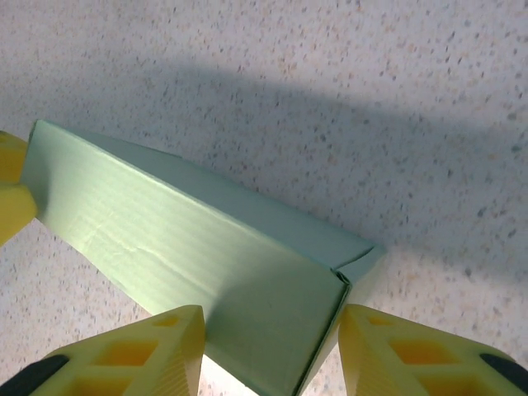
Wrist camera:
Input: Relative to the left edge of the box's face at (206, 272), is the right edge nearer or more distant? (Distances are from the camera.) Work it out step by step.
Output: Normal (right, down, forward): (-0.45, -0.03, -0.89)
Result: nearer
